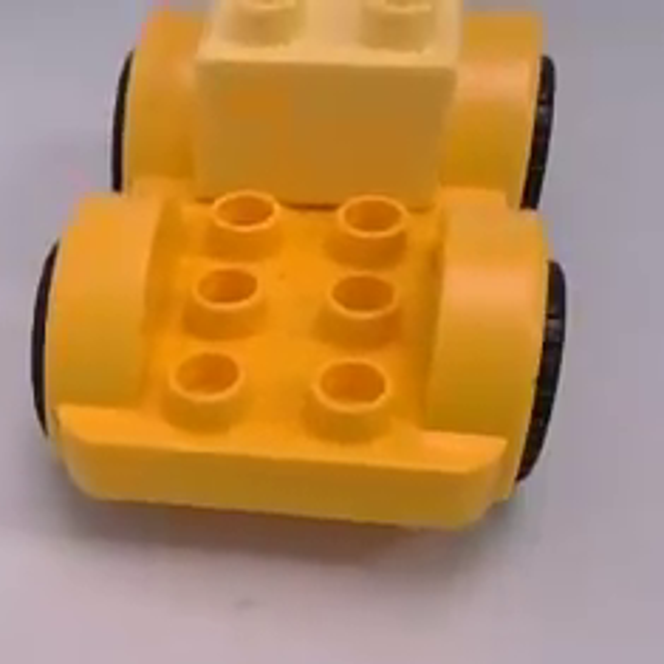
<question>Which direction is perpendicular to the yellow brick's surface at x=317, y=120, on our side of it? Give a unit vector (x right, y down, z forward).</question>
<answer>[-0.07, 0.49, -0.87]</answer>
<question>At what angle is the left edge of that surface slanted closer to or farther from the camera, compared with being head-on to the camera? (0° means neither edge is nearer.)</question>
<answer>Farther by 5°</answer>
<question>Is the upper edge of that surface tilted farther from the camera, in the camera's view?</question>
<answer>No</answer>
